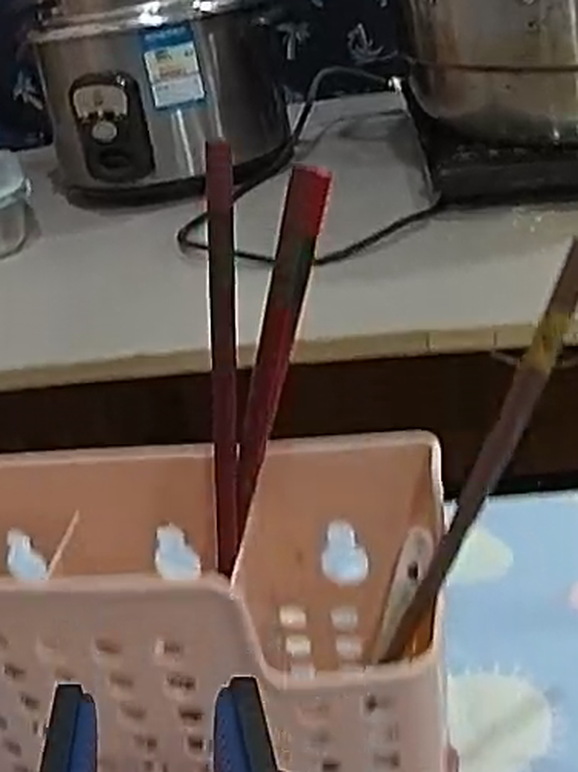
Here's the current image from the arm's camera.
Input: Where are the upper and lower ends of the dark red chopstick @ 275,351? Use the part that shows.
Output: 313,167 and 234,535
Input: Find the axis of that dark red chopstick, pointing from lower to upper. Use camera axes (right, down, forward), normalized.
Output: [0.21, -0.95, -0.22]
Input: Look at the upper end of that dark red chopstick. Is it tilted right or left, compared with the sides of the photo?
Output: Right.
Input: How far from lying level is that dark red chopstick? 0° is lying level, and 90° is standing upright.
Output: 63 degrees.
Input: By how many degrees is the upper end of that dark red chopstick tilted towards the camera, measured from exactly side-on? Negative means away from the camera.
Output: 11
